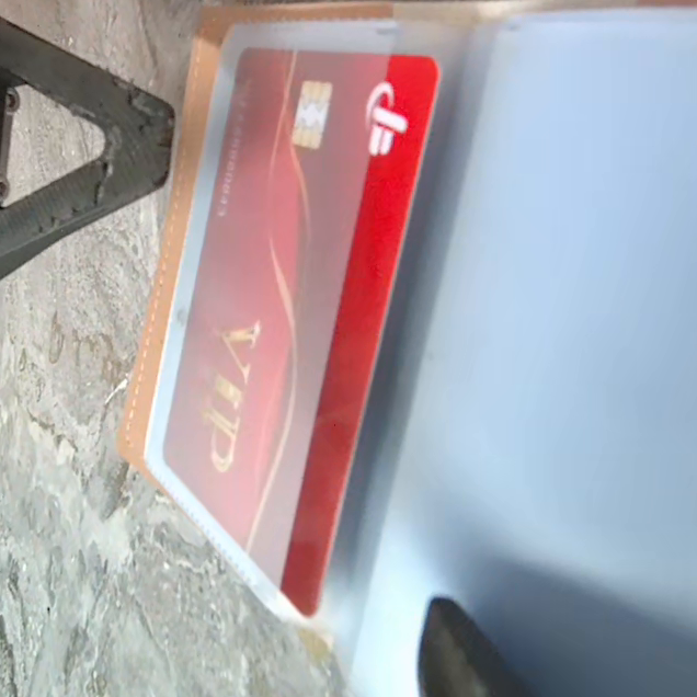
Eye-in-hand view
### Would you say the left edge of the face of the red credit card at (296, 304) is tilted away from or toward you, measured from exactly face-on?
away from me

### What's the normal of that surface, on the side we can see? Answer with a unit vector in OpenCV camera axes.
[-0.72, -0.02, -0.70]

